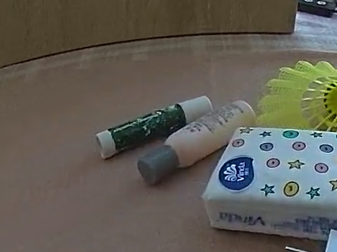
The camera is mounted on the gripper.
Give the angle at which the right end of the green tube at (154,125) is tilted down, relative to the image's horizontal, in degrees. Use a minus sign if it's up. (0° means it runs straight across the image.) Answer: -21
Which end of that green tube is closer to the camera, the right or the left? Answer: the left end
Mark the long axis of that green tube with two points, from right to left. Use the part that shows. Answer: (211,104) and (97,148)
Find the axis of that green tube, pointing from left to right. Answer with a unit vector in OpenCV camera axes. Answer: [0.89, -0.31, 0.33]
